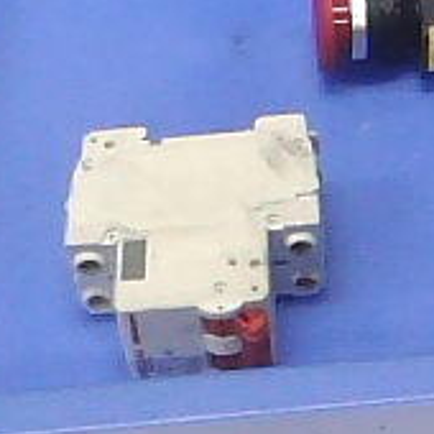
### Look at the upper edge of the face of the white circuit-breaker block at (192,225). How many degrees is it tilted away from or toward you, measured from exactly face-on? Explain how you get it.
Normal (right, down, forward): [-0.09, -0.60, -0.80]
Result: 37° away

